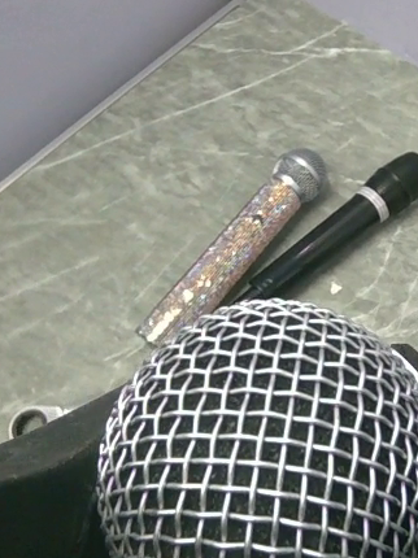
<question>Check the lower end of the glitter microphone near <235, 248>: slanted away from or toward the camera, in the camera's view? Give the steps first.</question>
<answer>Ends: lower <150, 344>; upper <319, 155>
Axis, upper to lower (right, down, forward): [-0.65, 0.74, -0.19]
Result: toward the camera</answer>
